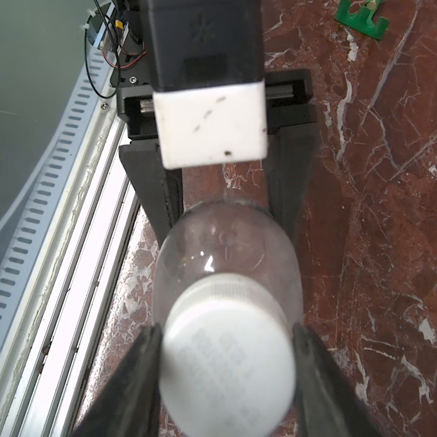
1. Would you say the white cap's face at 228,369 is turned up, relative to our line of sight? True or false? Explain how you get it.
Normal (right, down, forward): x=-0.03, y=0.23, z=-0.97
Result: false
